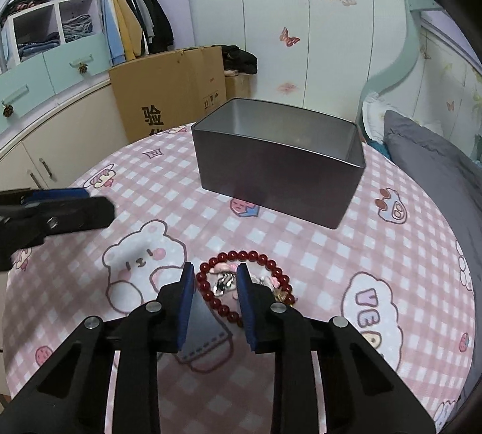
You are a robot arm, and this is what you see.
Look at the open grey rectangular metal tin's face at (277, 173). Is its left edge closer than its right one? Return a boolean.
false

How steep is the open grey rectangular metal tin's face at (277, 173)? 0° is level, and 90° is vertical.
90°

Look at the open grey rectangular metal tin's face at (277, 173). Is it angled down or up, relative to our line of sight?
down

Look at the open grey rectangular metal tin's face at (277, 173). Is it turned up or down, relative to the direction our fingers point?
down

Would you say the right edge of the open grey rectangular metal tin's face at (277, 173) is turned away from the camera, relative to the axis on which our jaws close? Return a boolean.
false

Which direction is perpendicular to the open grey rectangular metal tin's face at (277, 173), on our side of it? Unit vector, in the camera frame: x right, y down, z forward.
x=-0.39, y=0.69, z=-0.60

